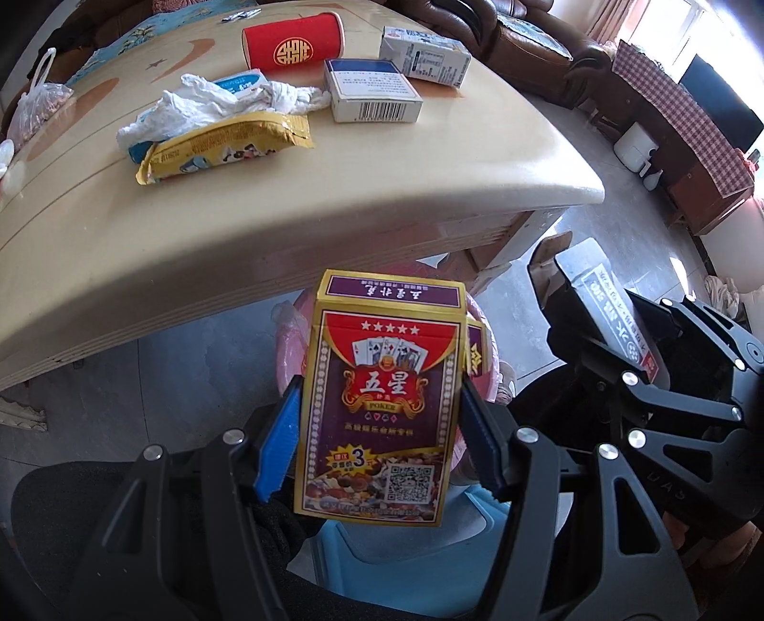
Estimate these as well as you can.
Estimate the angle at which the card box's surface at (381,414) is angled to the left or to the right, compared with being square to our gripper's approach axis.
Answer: left by 1 degree
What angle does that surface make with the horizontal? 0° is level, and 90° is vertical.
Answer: 12 degrees
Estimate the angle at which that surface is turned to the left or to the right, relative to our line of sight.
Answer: 0 degrees
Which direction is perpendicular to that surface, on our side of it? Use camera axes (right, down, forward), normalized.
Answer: (0.00, -0.22, -0.97)
